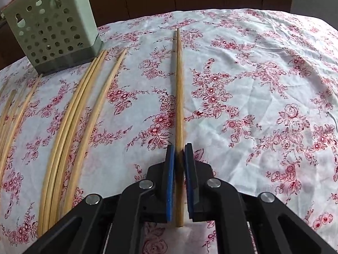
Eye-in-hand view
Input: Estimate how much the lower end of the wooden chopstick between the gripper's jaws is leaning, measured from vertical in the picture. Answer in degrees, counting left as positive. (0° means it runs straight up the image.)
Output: 0
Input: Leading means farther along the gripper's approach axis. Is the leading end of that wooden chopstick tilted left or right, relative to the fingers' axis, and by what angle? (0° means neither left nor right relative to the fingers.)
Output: 0°.
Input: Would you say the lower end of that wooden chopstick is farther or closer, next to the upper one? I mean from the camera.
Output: Closer.
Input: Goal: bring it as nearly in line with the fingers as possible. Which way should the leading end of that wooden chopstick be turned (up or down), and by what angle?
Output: Turn it down by 34°.
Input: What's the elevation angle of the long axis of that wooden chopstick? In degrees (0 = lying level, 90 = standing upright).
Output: 0°.
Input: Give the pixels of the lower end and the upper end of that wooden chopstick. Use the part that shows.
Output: x=179, y=227 and x=179, y=28
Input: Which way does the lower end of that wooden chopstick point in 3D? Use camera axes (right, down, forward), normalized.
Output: [-0.04, 0.83, -0.56]
